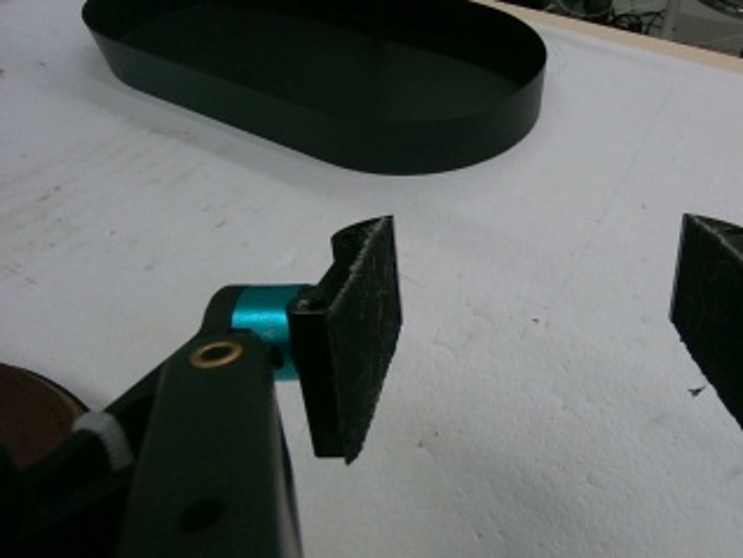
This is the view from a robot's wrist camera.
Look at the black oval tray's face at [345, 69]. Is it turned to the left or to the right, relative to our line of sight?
to the left
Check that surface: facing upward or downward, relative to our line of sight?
upward
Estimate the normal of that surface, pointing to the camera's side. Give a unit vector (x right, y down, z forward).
[-0.15, -0.66, -0.74]
